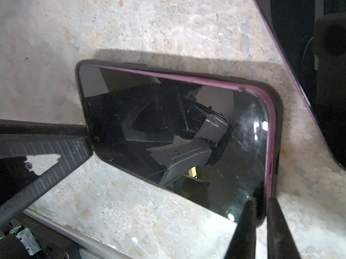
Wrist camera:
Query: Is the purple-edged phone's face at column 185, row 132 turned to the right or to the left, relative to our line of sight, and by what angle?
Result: left by 45 degrees
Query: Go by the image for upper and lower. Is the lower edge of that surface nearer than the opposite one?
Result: no
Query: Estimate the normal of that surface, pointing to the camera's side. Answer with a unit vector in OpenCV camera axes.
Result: (-0.70, 0.32, -0.64)
